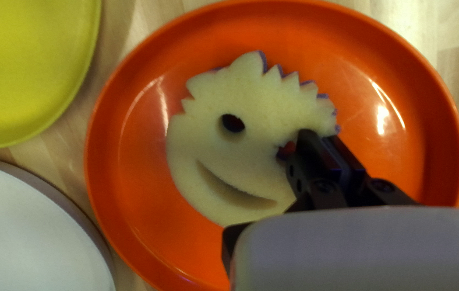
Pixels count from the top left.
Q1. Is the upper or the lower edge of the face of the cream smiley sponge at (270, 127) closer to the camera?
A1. upper

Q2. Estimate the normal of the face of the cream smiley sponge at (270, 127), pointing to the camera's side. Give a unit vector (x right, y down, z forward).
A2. x=-0.18, y=0.36, z=-0.91

